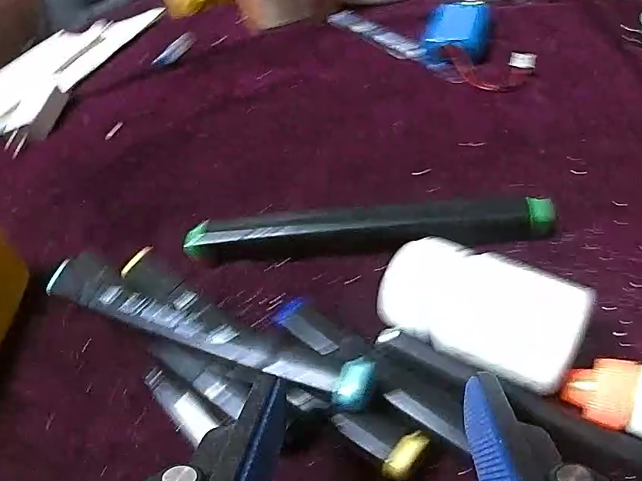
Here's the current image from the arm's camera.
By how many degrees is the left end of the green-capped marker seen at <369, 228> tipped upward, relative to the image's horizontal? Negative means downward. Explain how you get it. Ends: left <182, 247>; right <557, 214>
Result: -5
